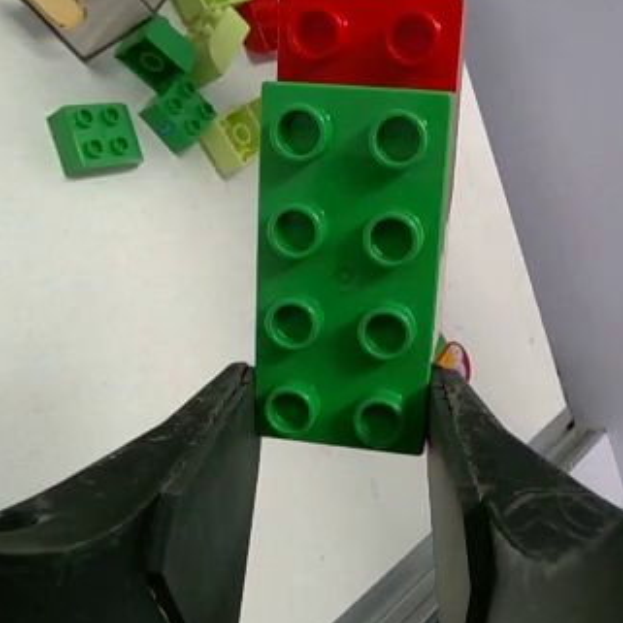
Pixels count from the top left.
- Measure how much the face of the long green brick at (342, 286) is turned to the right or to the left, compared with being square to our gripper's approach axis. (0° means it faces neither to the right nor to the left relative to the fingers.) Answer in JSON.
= {"direction": "left", "degrees": 6}
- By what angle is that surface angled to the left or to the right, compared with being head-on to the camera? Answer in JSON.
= {"direction": "left", "degrees": 7}
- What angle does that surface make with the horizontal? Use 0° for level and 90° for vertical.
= 60°
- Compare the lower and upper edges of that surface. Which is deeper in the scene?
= lower
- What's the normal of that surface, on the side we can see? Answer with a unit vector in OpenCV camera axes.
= [-0.17, 0.23, -0.96]
